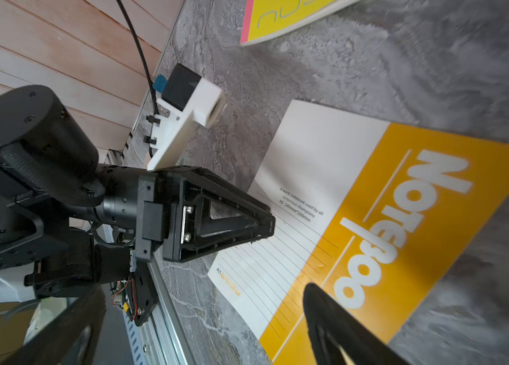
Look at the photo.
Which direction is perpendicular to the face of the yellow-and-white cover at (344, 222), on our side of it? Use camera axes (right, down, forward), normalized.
x=-0.54, y=-0.14, z=-0.83
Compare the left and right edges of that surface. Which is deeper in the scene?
Left
